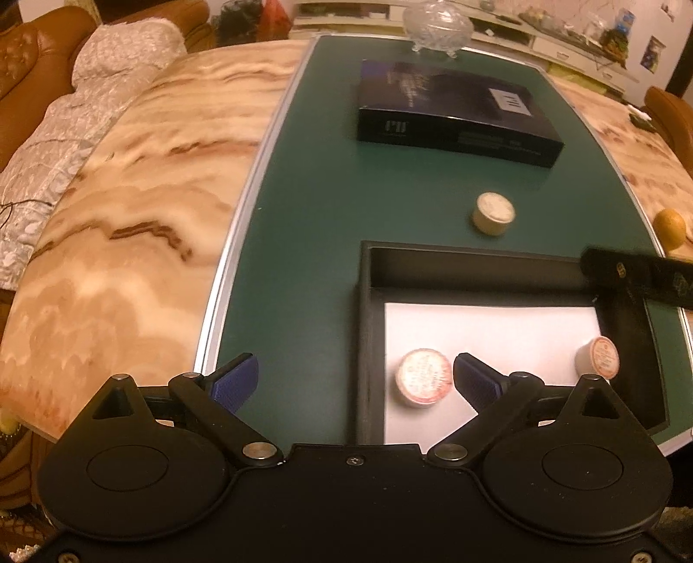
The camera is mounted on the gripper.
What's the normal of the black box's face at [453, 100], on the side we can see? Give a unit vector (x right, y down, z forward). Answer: [0.01, -0.48, -0.88]
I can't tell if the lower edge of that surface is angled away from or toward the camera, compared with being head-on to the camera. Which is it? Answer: toward
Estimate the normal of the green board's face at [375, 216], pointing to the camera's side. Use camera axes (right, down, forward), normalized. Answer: [0.01, -0.49, -0.87]
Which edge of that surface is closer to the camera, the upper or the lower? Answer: lower
